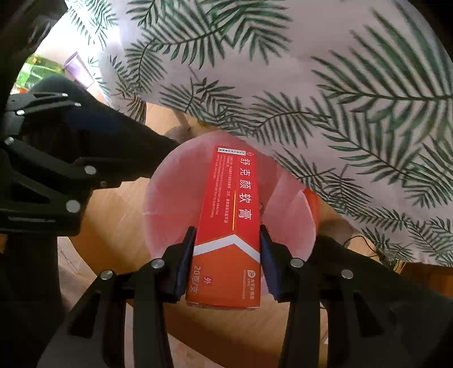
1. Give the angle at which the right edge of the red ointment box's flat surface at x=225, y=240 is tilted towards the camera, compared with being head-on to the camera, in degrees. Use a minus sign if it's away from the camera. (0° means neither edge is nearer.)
-7
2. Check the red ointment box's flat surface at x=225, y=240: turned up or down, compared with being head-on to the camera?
Up.
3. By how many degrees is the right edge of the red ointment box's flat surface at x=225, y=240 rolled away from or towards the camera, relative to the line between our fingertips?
6° away from the camera.
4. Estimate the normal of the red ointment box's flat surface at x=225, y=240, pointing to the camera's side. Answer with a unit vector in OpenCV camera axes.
x=0.12, y=-0.68, z=-0.72
